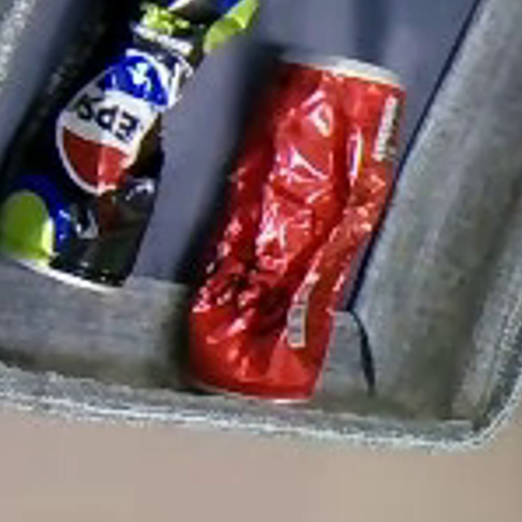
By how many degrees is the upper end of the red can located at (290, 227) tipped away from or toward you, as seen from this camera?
4° toward
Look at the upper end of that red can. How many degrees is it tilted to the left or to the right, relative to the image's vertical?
18° right
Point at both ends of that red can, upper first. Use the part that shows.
(351, 60) and (238, 396)
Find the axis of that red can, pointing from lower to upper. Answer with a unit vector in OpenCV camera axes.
[0.29, -0.95, -0.11]
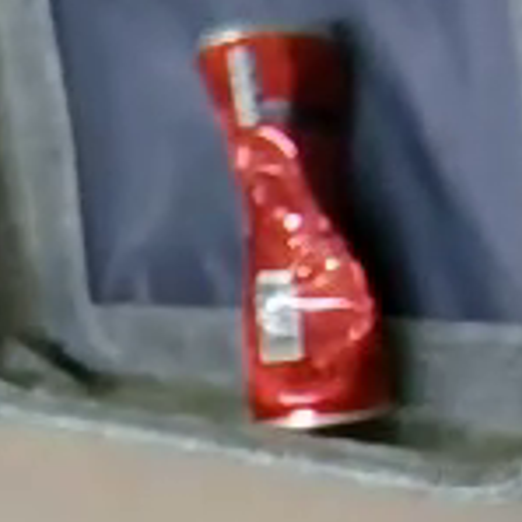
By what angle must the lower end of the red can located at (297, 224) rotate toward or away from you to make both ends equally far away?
turn it 1° toward me
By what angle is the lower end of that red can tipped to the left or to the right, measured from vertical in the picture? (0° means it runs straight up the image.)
9° right
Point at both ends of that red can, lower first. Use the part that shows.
(321, 427) and (258, 23)
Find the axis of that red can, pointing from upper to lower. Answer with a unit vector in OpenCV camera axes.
[0.13, 0.99, 0.04]
